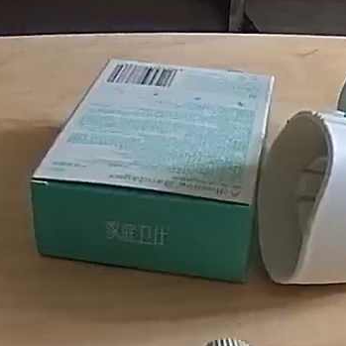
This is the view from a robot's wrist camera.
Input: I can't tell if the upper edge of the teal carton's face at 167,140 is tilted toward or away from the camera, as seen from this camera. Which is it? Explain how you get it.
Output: Normal (right, down, forward): (0.03, -0.85, -0.52)
Result: Away from the camera.
